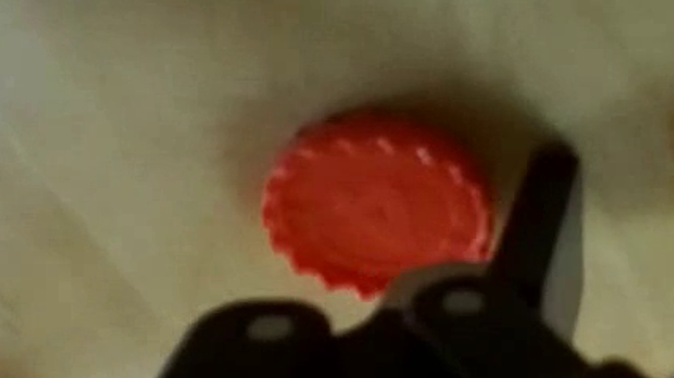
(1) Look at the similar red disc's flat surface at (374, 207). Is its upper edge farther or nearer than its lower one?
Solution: Nearer
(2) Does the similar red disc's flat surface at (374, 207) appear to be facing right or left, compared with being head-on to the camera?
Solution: Left
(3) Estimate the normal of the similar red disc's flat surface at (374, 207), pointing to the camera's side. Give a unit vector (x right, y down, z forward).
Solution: [-0.15, 0.70, -0.70]
